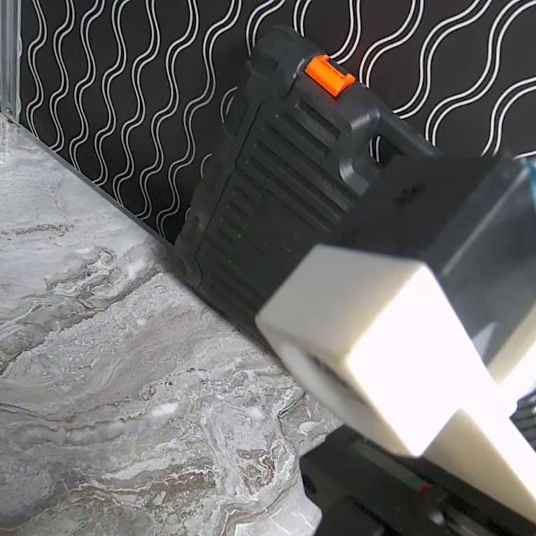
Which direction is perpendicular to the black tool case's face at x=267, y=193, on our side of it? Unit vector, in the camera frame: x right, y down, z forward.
[-0.42, 0.38, -0.82]

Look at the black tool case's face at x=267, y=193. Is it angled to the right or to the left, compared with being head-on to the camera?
left

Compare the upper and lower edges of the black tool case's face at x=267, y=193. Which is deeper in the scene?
lower

